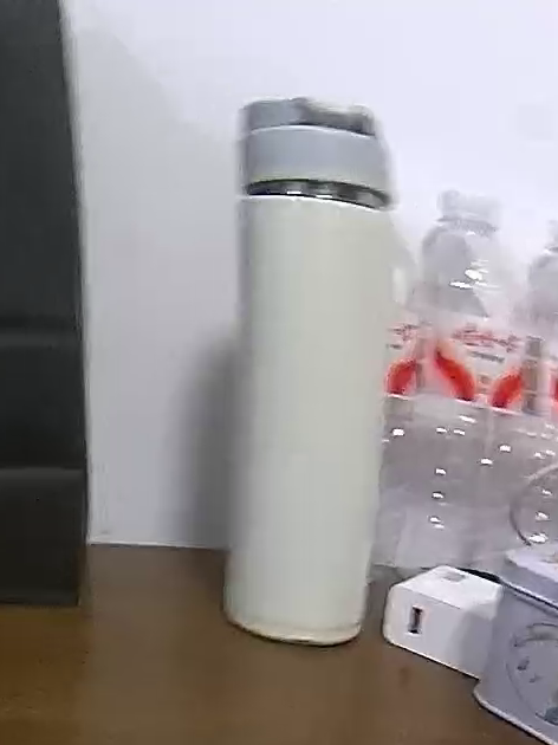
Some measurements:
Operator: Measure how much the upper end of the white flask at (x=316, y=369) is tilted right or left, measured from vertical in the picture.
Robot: right by 3°
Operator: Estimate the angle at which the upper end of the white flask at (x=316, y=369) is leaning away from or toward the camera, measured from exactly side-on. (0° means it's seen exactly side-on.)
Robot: toward by 2°
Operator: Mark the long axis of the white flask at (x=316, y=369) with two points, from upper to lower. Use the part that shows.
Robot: (x=318, y=99) and (x=289, y=644)
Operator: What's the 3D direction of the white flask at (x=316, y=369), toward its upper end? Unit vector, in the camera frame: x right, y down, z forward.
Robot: (0.09, -1.00, -0.05)
